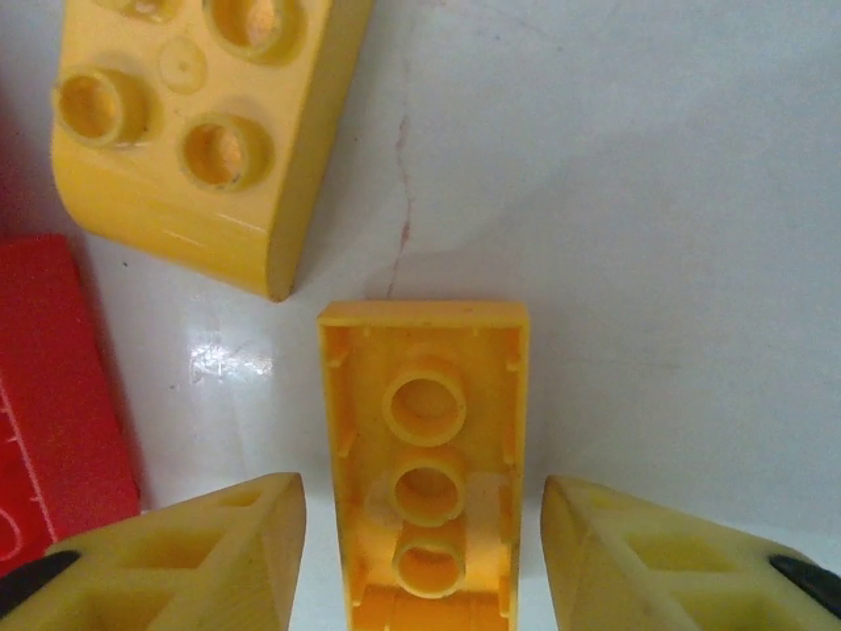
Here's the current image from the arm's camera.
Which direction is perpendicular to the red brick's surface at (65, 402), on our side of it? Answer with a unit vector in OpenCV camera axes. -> x=1.00, y=-0.03, z=-0.07
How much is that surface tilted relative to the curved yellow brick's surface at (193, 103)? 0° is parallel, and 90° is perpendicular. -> 87°.
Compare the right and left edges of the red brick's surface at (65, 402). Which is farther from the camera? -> The right edge.
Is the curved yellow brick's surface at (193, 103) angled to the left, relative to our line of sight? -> Yep.
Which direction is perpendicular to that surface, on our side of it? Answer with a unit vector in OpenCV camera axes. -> x=-0.11, y=0.29, z=-0.95
